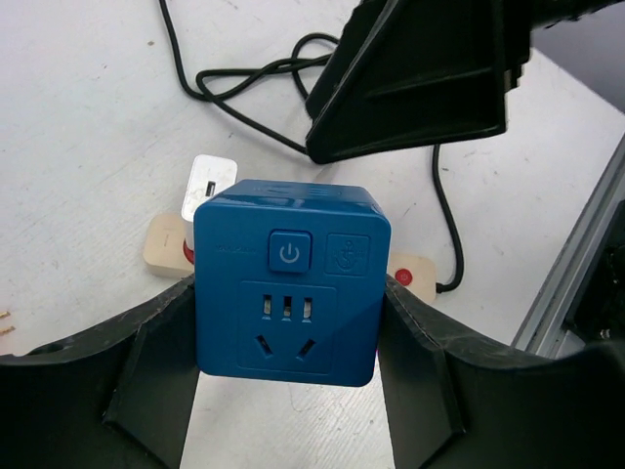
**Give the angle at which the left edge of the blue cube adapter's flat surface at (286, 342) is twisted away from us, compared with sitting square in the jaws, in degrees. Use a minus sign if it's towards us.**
3

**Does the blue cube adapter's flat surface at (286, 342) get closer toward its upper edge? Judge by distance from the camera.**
Yes.

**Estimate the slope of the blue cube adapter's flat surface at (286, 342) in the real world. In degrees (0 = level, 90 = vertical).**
38°.

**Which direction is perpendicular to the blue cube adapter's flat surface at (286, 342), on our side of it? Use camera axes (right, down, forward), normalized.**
(-0.05, 0.24, -0.97)

